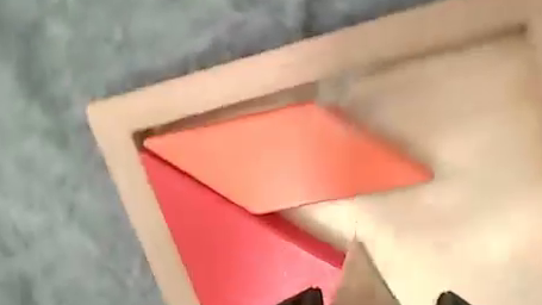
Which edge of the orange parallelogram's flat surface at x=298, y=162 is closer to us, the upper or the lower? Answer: Upper.
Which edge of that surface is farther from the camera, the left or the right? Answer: Left.
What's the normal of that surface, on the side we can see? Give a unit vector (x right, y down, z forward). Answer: (-0.29, 0.31, -0.91)
